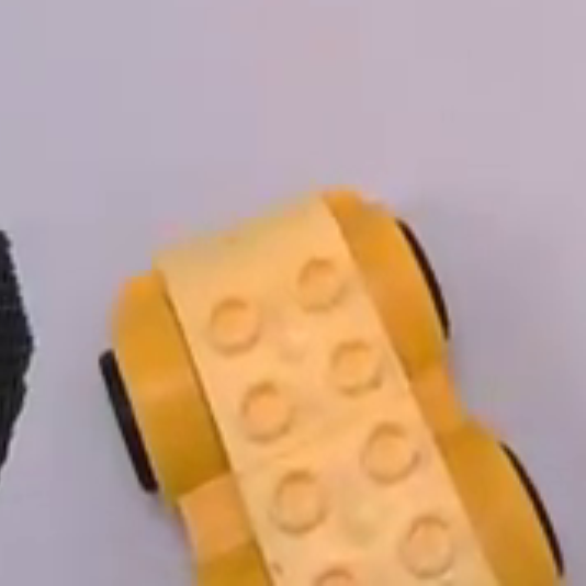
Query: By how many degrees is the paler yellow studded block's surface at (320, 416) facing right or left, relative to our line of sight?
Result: 5° left
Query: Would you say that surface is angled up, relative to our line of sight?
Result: yes
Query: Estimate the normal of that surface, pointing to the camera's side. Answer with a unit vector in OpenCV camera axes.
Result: x=-0.10, y=-0.31, z=-0.94
